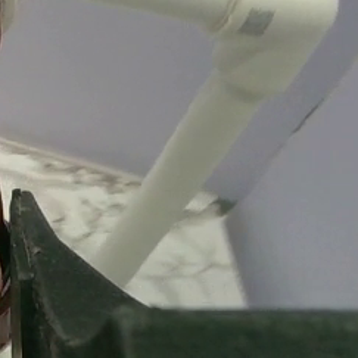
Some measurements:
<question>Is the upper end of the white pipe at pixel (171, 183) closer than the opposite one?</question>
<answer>Yes</answer>
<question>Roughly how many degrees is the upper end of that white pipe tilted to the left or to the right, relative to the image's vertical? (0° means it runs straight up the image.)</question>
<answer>Right by 35°</answer>
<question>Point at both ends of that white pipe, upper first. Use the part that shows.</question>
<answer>(238, 86) and (106, 276)</answer>
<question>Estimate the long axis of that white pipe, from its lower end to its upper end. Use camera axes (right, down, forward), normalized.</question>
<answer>(0.44, -0.65, -0.62)</answer>
